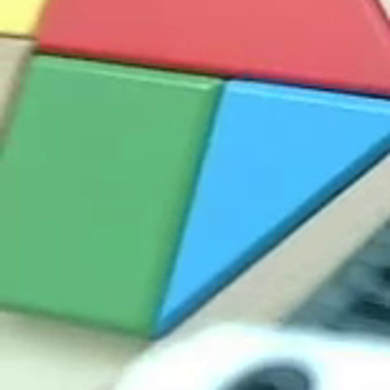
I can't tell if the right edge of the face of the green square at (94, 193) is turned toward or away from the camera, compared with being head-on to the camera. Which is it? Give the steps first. Normal (right, down, forward): (-0.64, -0.07, -0.76)
Result: Toward
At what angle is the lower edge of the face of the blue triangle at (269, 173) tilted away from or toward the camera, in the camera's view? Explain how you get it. Normal (right, down, forward): (-0.64, -0.07, -0.77)
Result: 5° toward
